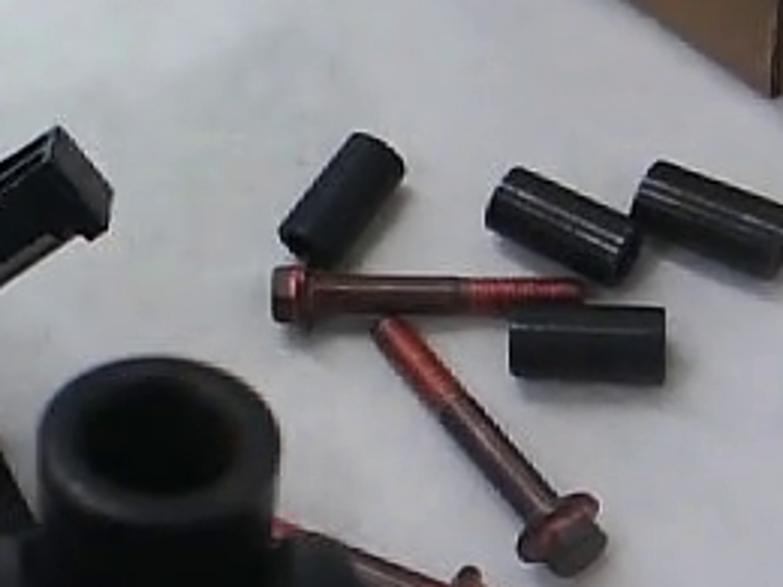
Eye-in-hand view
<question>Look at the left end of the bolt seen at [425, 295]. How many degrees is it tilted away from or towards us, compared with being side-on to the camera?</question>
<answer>5° away.</answer>
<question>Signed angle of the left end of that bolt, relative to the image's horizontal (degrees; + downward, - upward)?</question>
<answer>1</answer>
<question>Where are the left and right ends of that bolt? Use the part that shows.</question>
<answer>[272, 297] and [585, 293]</answer>
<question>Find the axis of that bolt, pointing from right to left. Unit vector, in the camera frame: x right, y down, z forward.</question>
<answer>[-0.99, 0.02, 0.11]</answer>
